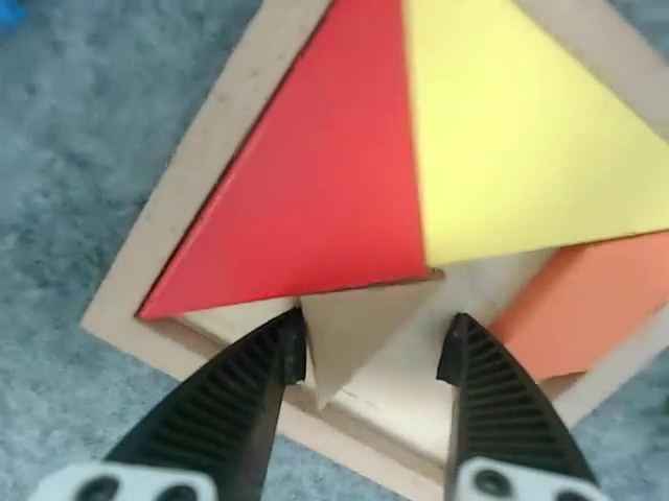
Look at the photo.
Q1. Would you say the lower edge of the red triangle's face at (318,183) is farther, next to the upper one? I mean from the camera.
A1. Yep

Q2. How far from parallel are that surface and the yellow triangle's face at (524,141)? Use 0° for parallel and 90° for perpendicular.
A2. 1°

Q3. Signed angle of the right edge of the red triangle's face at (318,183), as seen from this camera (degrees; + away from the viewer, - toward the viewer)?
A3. 1

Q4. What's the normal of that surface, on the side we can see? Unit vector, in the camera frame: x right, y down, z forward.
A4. [0.05, 0.41, -0.91]

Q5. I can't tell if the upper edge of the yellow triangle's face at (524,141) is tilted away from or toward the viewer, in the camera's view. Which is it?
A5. Toward

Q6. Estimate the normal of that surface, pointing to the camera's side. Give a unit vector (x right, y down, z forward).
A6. [0.03, 0.41, -0.91]

